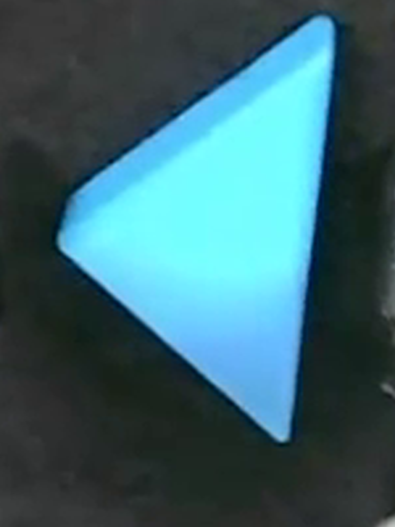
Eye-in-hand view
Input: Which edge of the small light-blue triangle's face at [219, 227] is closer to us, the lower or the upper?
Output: Upper.
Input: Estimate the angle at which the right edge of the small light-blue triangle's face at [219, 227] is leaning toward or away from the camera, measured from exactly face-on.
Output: Toward by 3°.
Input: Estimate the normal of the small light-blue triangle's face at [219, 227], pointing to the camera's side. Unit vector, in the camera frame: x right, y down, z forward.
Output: [-0.06, 0.59, -0.80]
